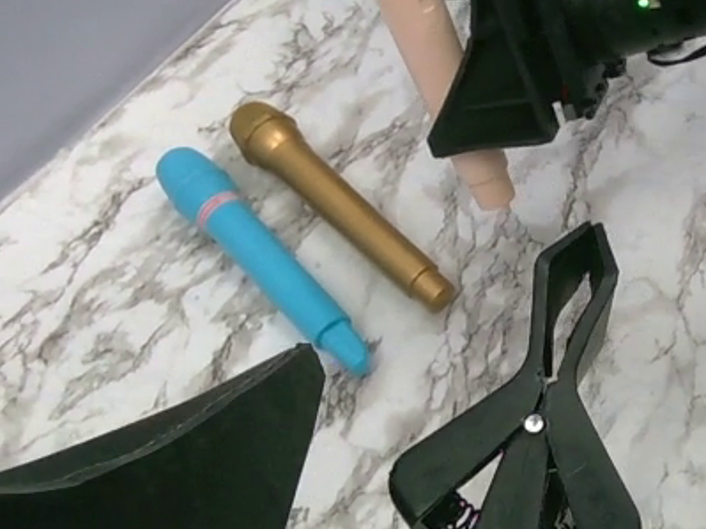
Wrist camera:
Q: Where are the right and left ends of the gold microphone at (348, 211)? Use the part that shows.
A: (449, 304) and (237, 109)
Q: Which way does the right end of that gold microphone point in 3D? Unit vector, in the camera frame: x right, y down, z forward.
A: x=0.62, y=0.61, z=-0.49
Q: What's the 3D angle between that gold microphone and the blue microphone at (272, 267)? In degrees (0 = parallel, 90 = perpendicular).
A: 1°.
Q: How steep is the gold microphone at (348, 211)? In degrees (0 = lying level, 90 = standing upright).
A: 3°.
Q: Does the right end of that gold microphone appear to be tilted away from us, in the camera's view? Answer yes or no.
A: No.
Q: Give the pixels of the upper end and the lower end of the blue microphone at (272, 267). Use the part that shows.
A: (165, 153) and (369, 370)
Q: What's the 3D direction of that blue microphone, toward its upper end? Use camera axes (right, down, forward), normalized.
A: x=-0.61, y=-0.63, z=0.48
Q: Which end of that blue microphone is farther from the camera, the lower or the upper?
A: Upper.
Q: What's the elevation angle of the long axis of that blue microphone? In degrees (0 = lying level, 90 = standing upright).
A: 4°.
